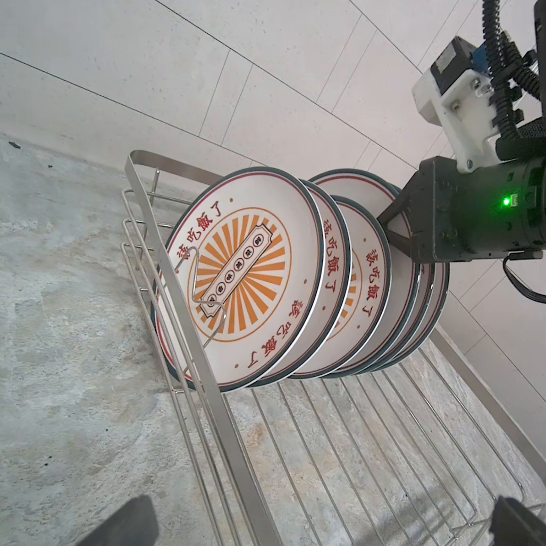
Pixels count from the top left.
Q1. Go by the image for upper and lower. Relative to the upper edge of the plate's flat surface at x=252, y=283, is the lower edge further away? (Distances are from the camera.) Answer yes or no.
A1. No.

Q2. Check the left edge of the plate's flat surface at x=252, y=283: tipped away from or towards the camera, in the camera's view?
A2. Away.

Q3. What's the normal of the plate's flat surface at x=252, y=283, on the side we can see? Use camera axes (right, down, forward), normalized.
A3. [-0.56, -0.34, -0.75]

